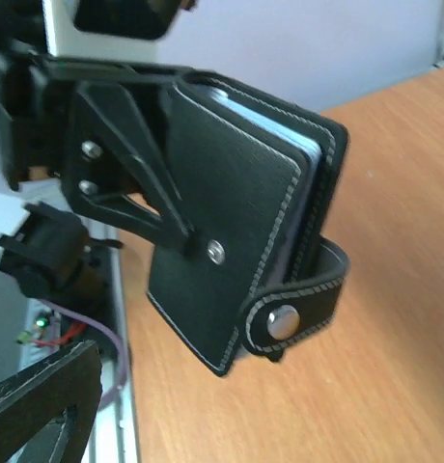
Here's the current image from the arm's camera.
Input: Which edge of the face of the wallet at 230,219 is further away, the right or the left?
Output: Left
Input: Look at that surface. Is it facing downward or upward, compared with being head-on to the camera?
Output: Down
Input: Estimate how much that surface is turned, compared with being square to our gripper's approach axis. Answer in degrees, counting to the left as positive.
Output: 39
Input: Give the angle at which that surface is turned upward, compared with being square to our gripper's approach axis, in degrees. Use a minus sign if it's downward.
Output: 11
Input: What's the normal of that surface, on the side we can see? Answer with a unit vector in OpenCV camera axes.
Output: [-0.73, 0.21, -0.66]
